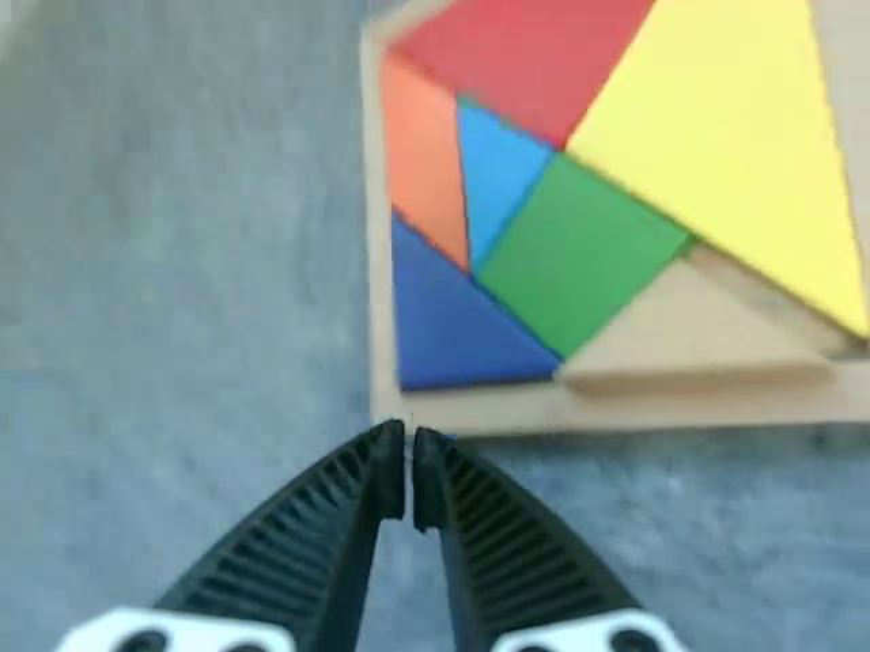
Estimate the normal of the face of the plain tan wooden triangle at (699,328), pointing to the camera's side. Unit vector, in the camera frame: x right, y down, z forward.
(-0.60, -0.07, -0.80)
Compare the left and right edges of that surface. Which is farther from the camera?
left
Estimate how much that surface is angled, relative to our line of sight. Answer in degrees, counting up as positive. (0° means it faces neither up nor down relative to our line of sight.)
4
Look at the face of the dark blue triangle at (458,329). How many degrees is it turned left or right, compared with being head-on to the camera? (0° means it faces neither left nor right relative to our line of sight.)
37 degrees left
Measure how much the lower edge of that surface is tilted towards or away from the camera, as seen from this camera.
6 degrees towards
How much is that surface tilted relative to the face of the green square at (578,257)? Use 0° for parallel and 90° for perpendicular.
1 degree
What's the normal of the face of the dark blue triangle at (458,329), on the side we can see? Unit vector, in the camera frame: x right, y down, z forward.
(-0.63, -0.09, -0.77)
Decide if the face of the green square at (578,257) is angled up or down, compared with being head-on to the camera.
up
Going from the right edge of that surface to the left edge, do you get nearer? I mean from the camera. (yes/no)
no
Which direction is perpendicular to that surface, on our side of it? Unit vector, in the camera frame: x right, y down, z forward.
(-0.61, -0.10, -0.78)
